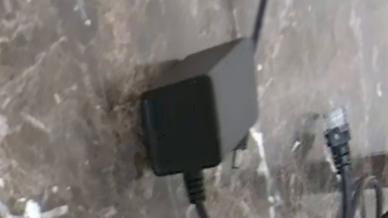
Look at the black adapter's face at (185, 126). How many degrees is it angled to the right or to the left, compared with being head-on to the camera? 17 degrees to the left
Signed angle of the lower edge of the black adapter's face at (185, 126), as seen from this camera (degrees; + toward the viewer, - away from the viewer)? -18
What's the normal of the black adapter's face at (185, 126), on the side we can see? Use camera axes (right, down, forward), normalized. [-0.27, 0.27, -0.92]
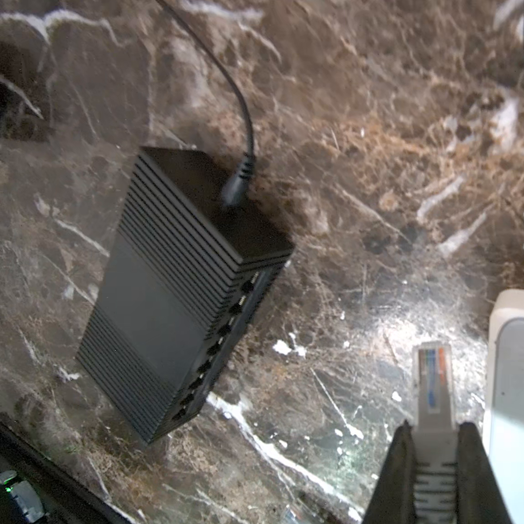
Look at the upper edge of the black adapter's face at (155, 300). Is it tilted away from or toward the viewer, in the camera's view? toward the viewer
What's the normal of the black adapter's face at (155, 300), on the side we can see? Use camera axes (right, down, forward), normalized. [-0.73, 0.20, -0.66]
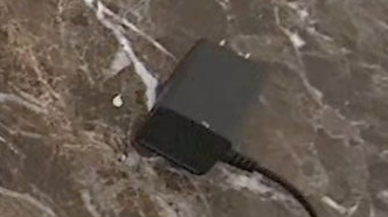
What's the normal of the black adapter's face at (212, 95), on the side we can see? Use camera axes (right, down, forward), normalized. [0.46, -0.58, -0.67]
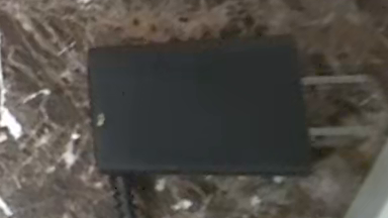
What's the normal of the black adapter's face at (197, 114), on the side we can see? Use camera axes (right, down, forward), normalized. [0.14, -0.10, -0.98]
